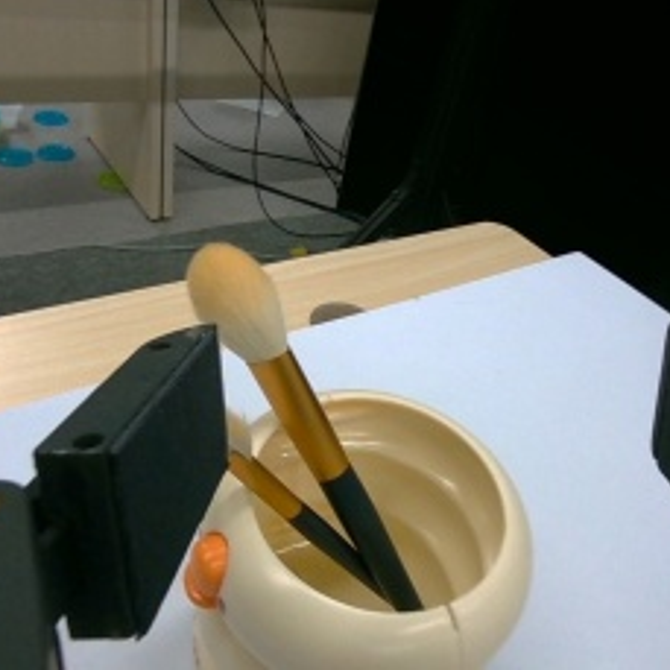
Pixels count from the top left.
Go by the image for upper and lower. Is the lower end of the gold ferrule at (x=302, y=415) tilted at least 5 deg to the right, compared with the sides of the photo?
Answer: yes
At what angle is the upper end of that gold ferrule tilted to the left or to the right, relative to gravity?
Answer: to the left by 38 deg
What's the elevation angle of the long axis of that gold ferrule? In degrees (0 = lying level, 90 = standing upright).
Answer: 50 deg
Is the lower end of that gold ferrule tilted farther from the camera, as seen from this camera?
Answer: yes
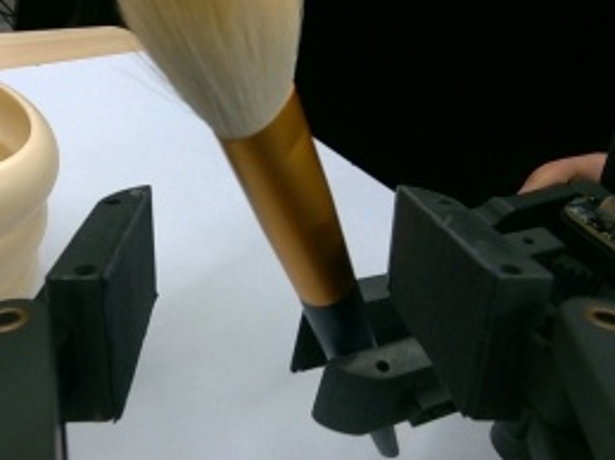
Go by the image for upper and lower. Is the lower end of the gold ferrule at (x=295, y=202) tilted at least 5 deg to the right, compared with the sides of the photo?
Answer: yes
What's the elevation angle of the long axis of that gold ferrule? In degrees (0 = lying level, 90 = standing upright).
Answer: 50 deg
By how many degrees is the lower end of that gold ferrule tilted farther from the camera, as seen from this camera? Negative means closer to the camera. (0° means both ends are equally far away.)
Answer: 46
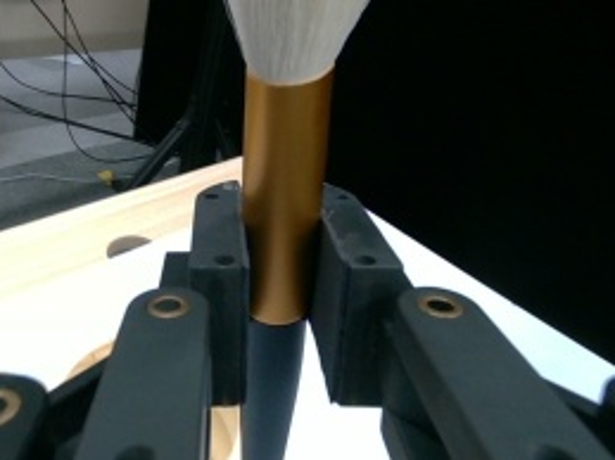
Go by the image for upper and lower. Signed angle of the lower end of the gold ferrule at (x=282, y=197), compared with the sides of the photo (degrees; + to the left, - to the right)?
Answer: 3
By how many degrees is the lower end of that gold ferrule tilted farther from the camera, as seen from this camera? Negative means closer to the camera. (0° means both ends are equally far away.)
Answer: 21
